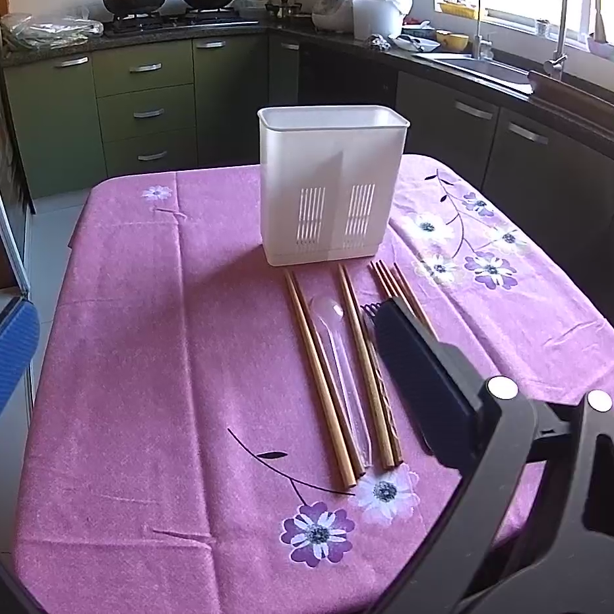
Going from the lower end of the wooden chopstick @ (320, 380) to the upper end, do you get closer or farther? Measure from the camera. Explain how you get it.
Ends: upper (286, 270); lower (350, 487)
Axis, lower to upper (right, down, forward): (-0.25, -0.71, 0.66)
Result: Farther.
